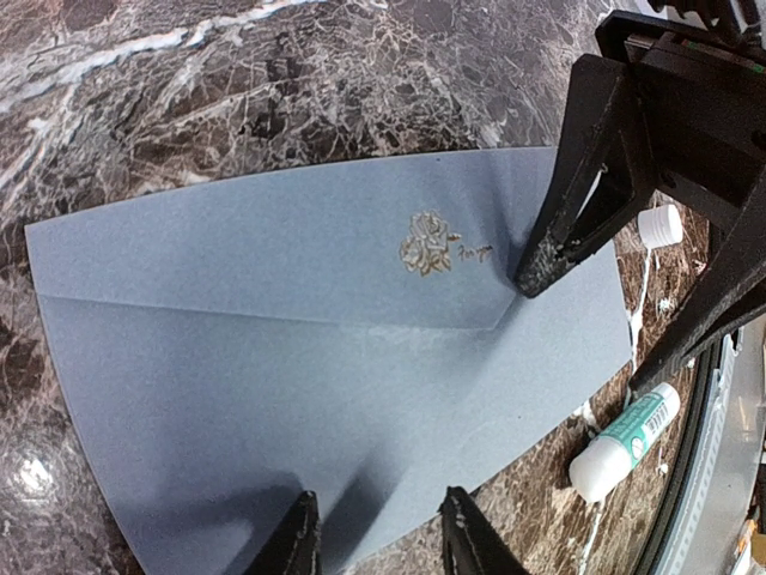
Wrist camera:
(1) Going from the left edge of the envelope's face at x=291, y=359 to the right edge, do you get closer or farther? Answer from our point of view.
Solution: farther
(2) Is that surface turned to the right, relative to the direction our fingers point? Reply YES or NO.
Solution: YES
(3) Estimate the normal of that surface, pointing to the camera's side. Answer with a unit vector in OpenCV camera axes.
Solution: (0.51, -0.12, -0.85)
